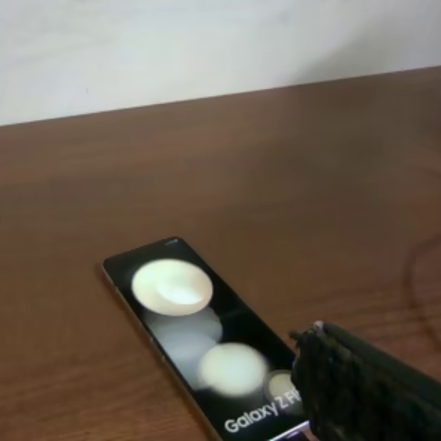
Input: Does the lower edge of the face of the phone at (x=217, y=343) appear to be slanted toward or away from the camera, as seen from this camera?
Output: toward
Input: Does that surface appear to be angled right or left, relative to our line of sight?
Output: right
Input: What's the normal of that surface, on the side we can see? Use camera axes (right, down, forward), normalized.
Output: (0.09, -0.81, -0.58)
